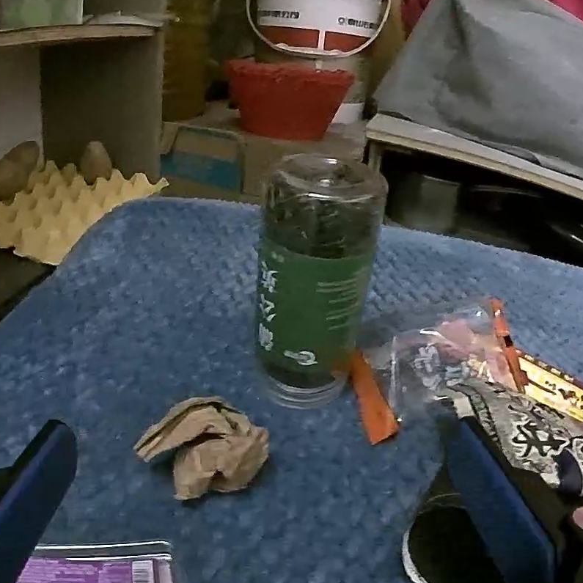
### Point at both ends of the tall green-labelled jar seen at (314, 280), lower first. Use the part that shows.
(298, 405) and (327, 155)

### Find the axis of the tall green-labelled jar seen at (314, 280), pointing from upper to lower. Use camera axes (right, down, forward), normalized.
x=-0.08, y=0.86, z=0.51

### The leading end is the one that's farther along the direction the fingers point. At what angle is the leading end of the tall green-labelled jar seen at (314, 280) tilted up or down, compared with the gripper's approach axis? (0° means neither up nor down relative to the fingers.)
73° down

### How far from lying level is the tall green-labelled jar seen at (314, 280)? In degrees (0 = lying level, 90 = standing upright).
87°

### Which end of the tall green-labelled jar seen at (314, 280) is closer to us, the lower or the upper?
upper

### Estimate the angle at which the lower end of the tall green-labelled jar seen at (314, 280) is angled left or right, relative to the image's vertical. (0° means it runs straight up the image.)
7° left

